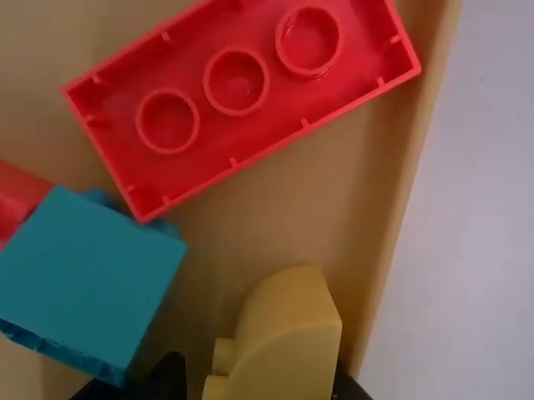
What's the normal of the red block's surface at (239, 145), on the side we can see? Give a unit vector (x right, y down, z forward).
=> x=-0.01, y=0.12, z=-0.99
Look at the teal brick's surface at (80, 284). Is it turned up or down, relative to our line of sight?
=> up
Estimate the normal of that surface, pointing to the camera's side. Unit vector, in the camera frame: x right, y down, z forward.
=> x=0.30, y=-0.44, z=-0.85
